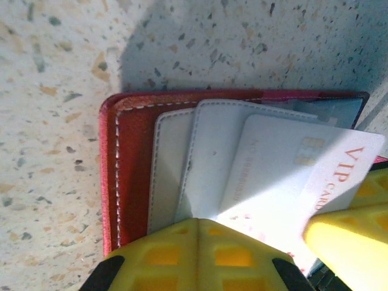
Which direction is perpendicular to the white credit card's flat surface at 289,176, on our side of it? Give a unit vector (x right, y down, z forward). [0.06, 0.42, -0.90]
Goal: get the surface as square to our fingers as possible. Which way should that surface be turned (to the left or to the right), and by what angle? Turn it left by 5°
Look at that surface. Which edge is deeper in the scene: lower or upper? Lower
